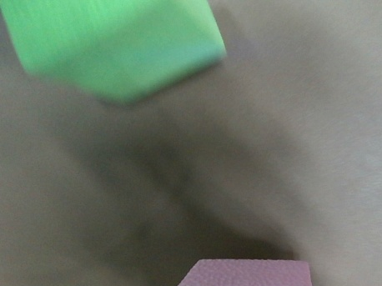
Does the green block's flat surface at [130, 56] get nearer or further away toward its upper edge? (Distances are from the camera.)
Nearer

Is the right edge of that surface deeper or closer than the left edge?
Deeper

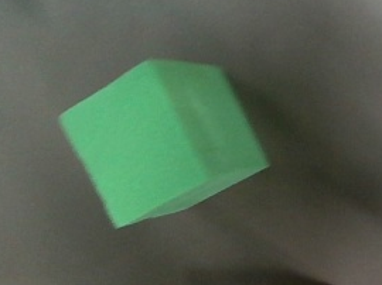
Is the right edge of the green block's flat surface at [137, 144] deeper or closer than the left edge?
Closer

